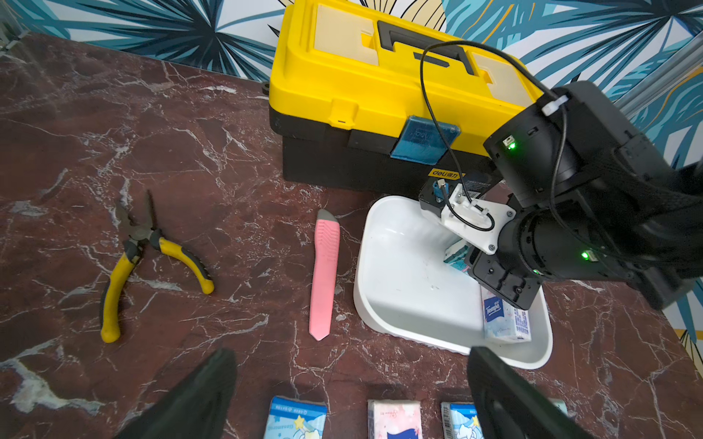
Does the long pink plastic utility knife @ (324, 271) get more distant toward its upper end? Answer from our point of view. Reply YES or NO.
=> YES
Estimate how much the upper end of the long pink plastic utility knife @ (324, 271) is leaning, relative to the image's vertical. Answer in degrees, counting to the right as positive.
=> 4
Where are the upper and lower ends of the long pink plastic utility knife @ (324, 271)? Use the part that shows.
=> (329, 209) and (319, 340)
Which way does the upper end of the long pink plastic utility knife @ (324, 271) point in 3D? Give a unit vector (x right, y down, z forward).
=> x=0.03, y=-0.89, z=0.46
